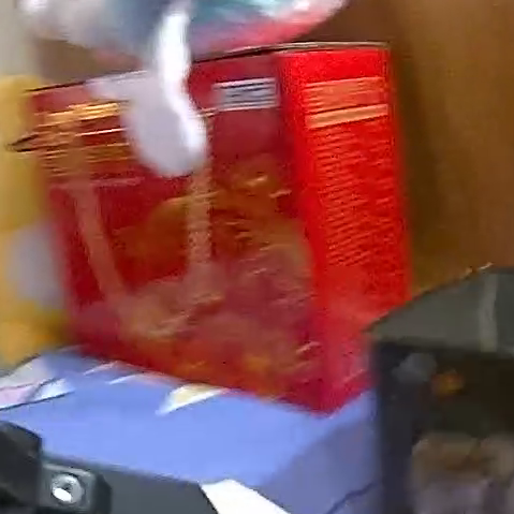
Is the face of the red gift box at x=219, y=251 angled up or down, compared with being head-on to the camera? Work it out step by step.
Normal (right, down, forward): (-0.63, 0.22, -0.74)
Result: Down
